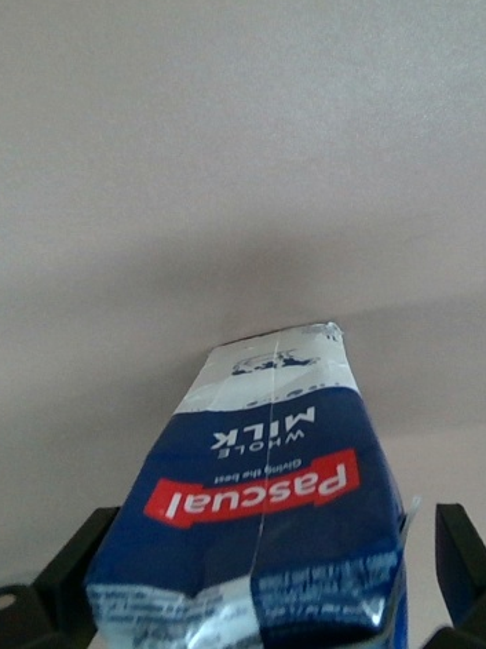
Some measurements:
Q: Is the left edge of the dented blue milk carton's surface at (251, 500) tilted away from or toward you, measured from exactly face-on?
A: away
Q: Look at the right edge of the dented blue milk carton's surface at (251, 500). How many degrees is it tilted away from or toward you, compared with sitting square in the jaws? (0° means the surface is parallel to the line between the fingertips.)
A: 8° toward
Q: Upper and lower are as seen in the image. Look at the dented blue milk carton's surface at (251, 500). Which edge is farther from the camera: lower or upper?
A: upper
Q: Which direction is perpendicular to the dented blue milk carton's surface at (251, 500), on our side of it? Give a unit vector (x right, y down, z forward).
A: x=-0.19, y=-0.96, z=-0.22
